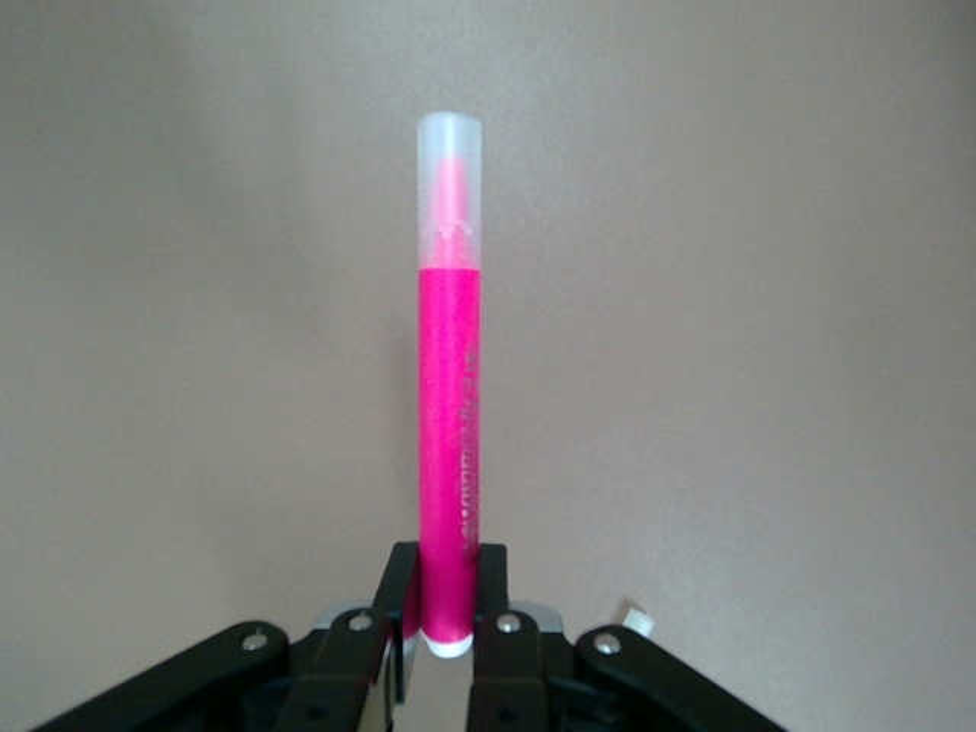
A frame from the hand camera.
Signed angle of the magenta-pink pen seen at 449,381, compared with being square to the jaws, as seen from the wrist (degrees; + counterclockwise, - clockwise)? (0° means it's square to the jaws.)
-1
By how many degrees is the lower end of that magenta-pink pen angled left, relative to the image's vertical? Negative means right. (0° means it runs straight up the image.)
0
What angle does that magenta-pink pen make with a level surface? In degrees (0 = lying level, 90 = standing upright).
2°
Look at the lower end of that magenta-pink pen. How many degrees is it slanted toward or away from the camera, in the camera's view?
4° away
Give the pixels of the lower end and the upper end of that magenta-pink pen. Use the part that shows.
448,656 and 450,112
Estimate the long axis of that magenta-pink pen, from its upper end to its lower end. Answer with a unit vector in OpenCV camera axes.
[-0.01, 1.00, 0.03]
